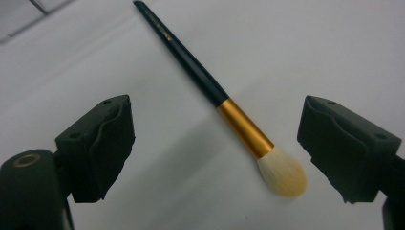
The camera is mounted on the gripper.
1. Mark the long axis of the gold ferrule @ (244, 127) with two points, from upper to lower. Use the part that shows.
(223, 102) and (266, 152)
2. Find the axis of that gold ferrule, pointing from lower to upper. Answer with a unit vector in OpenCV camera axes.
[-0.65, -0.76, 0.09]
